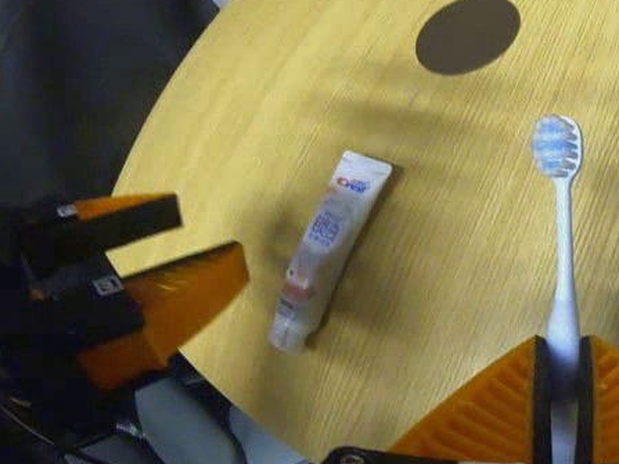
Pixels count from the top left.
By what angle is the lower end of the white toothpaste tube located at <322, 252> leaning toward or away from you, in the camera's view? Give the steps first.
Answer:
Ends: lower <284, 351>; upper <368, 155>
Axis, upper to lower (right, down, forward): [-0.40, 0.92, -0.01]
Result: Away from me by 2 deg.
